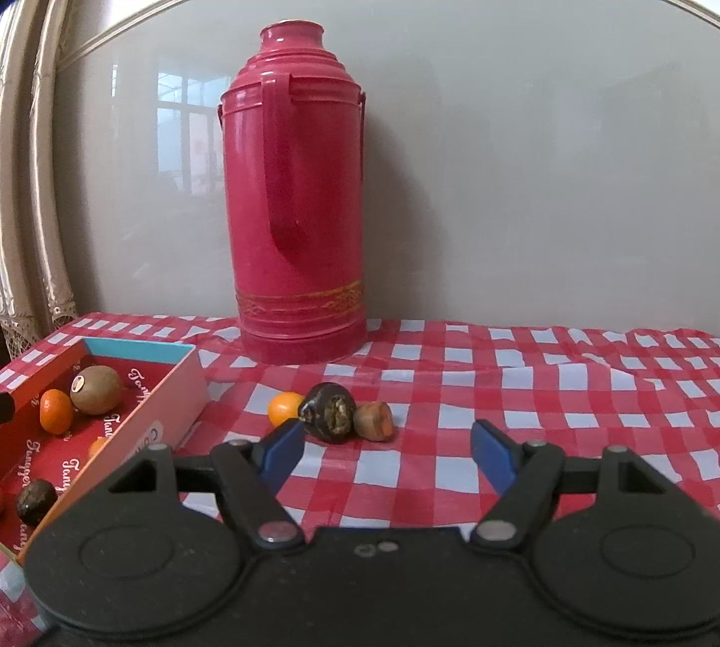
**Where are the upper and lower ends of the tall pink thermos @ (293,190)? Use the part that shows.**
(300,20) and (302,364)

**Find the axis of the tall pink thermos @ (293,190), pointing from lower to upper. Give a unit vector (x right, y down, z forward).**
[0.01, -0.91, -0.42]

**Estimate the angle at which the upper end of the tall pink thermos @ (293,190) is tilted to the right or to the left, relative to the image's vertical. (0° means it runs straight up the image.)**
0 deg

